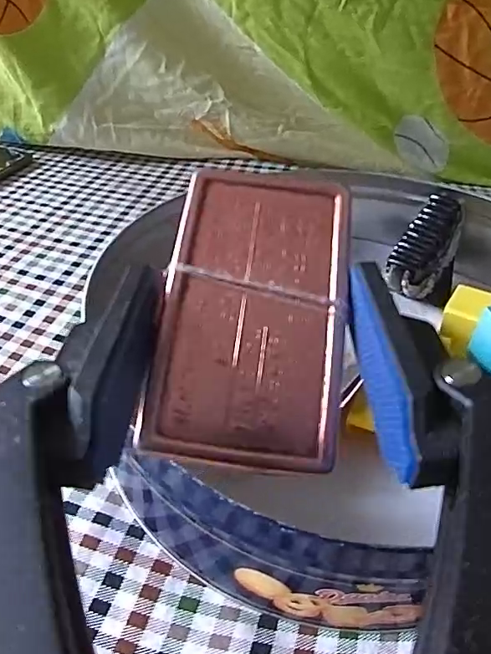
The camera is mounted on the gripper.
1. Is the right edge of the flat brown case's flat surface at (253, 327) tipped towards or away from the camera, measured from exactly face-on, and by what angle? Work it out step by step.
Normal (right, down, forward): [0.07, -0.31, -0.95]
Result: away by 5 deg
